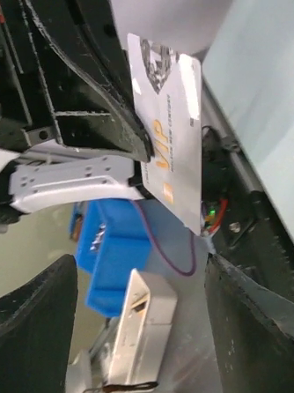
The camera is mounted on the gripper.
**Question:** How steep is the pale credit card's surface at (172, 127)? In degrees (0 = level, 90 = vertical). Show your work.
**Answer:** Normal (right, down, forward): [-0.87, 0.34, -0.37]
Up: [-0.91, -0.13, -0.39]
Result: 27°.

